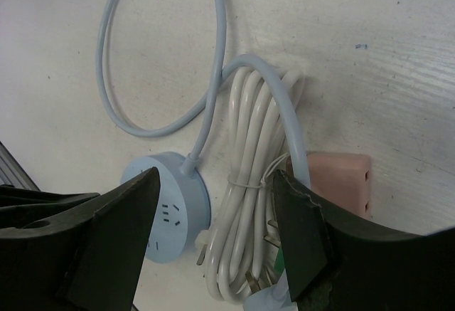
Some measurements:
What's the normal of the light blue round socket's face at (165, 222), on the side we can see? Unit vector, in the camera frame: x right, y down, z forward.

(-0.59, 0.12, -0.80)

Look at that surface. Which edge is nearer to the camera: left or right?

The right edge

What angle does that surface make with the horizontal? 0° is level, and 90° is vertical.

1°

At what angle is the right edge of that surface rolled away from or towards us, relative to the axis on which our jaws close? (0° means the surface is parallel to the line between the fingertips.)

36° towards us

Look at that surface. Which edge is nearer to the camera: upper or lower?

The upper edge

